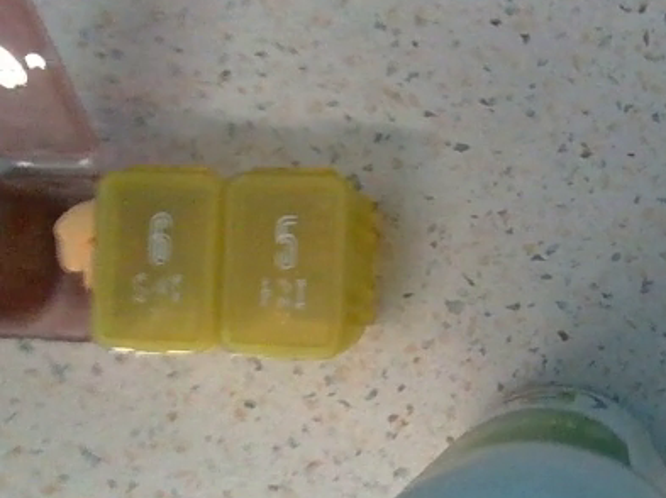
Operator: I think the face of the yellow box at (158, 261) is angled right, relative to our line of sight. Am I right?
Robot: Nope
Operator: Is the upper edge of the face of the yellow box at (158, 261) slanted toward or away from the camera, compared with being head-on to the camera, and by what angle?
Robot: Away by 5°
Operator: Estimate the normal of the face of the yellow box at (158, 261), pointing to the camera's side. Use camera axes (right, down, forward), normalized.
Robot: [-0.36, -0.10, -0.93]
